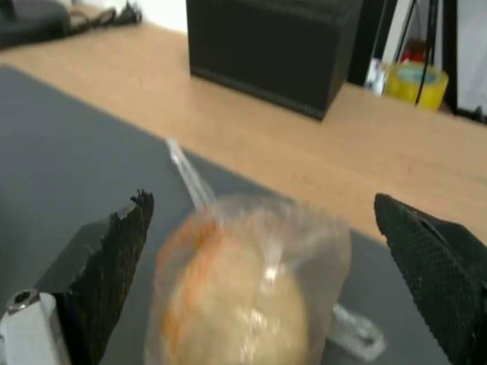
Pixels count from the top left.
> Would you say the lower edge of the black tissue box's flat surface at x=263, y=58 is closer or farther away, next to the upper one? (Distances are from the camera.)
Farther away.
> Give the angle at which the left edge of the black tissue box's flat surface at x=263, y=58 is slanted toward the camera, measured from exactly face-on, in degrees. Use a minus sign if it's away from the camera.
-25
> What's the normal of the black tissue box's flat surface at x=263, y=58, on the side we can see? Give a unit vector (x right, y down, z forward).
(-0.45, 0.57, -0.69)
